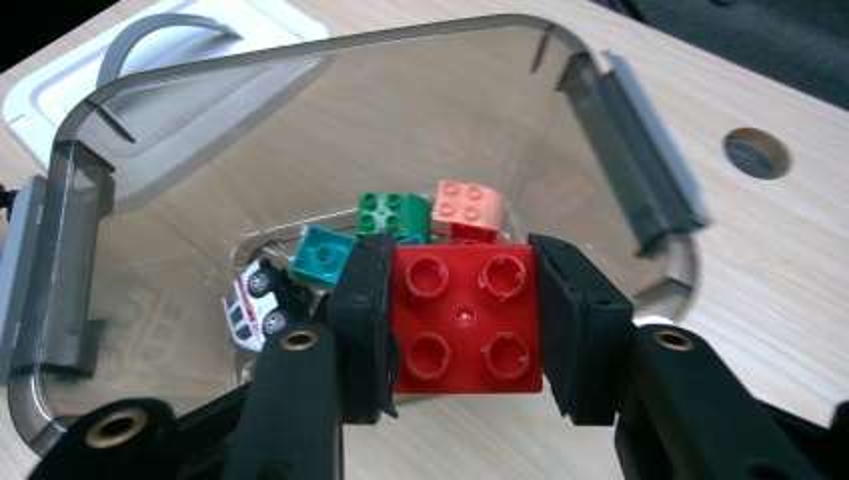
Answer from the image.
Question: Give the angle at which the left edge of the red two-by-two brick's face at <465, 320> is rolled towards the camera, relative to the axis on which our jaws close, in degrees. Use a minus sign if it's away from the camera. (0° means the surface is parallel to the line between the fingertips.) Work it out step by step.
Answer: Normal (right, down, forward): x=0.00, y=-0.18, z=-0.98
Line between the fingertips: x=1.00, y=0.01, z=0.01
Result: -1

